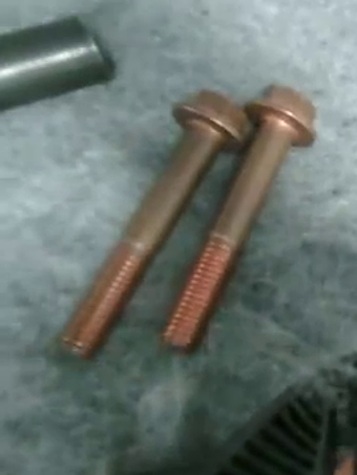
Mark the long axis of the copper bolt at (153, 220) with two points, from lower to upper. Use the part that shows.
(74, 352) and (226, 98)
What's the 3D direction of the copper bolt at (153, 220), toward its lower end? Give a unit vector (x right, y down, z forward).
(-0.47, 0.87, -0.17)
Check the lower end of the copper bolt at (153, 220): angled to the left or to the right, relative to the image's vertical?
to the left
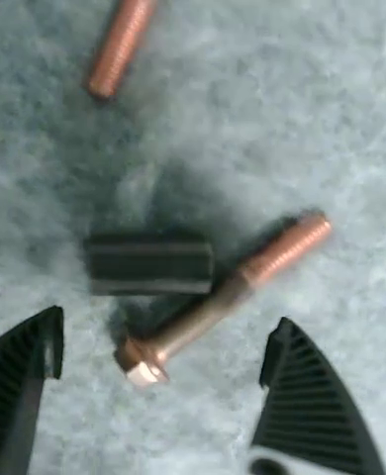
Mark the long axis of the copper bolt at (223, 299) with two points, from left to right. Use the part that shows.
(128, 377) and (325, 216)
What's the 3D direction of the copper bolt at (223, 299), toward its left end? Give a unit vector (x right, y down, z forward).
(-0.76, 0.64, -0.12)
